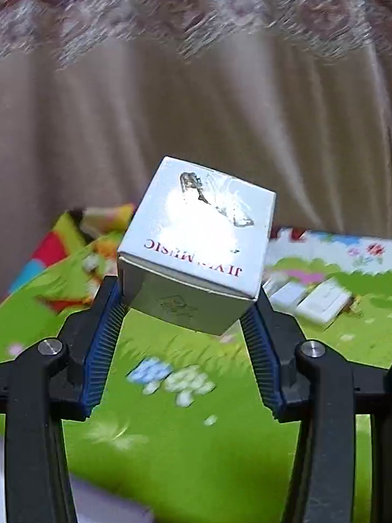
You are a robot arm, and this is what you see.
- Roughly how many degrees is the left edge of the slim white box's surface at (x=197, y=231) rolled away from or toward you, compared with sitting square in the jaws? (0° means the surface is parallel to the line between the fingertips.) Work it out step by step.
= Normal (right, down, forward): x=0.15, y=-0.43, z=-0.89
Line between the fingertips: x=1.00, y=0.00, z=0.06
Result: Toward by 5 degrees
